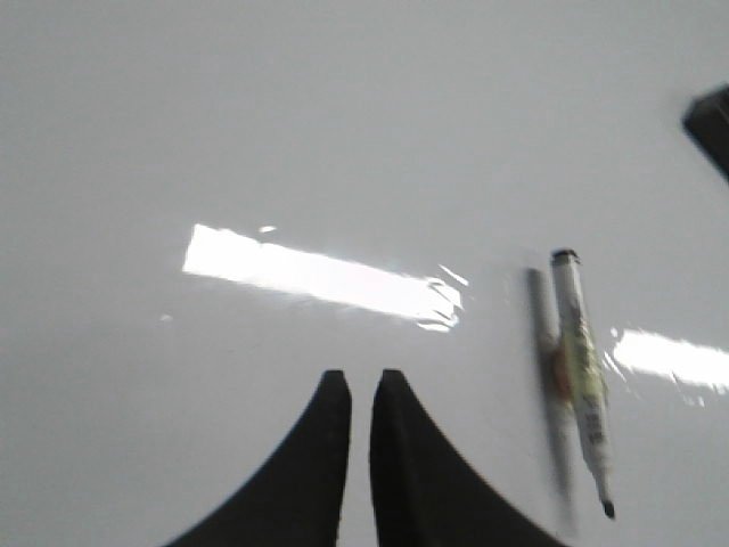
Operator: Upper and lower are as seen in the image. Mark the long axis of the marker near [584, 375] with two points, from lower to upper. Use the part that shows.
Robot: [608, 517] and [562, 249]
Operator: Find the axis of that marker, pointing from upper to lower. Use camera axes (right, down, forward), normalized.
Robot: [0.03, 0.95, -0.33]
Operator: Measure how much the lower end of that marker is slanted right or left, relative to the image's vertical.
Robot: 10 degrees right
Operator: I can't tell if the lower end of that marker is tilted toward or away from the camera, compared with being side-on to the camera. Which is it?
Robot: toward the camera
